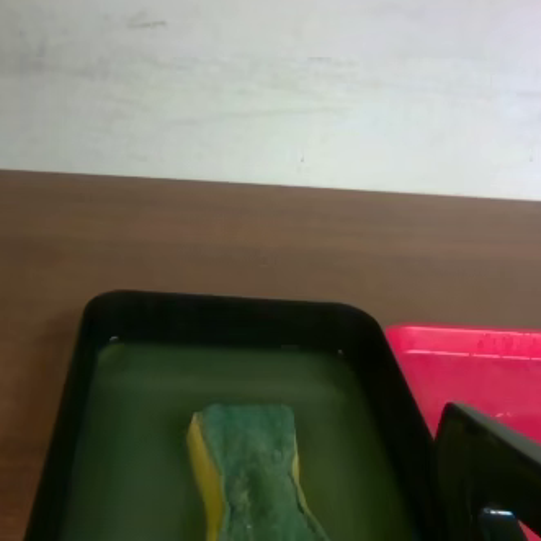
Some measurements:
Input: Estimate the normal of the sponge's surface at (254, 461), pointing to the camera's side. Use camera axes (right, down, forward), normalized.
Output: [0.16, -0.79, -0.59]
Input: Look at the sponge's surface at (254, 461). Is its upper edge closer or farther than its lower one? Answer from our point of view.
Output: Farther.
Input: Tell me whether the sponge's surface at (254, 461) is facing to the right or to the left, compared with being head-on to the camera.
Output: Right.
